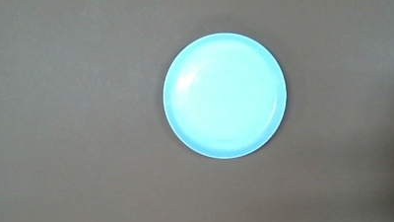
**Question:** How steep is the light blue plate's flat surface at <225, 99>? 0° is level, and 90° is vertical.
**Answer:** 2°

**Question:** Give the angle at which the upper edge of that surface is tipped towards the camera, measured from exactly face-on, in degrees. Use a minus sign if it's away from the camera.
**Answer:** 1

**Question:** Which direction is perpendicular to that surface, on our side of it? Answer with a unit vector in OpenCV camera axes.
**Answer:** (-0.09, 0.05, -0.99)

